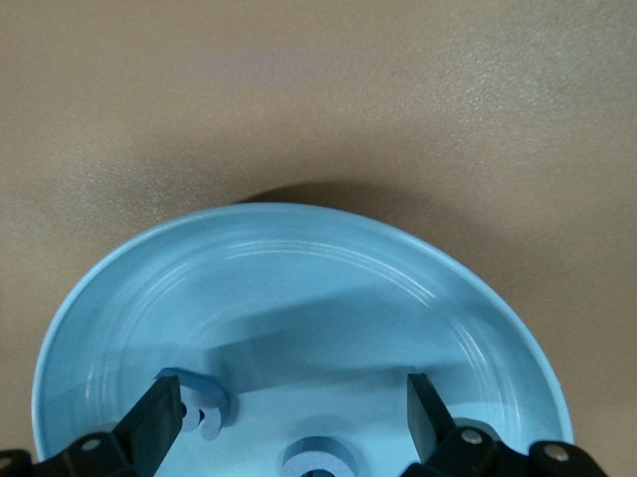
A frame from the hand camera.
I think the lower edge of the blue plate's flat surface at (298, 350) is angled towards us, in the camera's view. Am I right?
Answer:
No
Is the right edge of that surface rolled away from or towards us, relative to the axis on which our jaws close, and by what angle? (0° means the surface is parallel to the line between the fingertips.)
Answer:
6 degrees towards
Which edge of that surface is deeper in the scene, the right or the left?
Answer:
Left
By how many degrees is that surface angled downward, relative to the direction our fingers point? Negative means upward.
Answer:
7
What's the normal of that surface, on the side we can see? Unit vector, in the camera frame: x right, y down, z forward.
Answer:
[-0.10, 0.24, -0.97]
